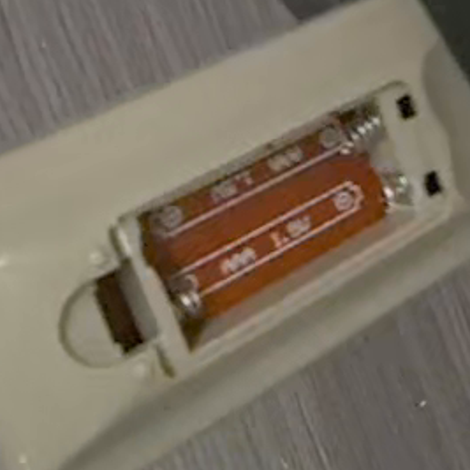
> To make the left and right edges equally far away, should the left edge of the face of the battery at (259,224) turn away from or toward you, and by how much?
turn it 25° away from me
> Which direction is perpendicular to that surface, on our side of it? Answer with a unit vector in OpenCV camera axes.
x=0.41, y=-0.08, z=-0.91
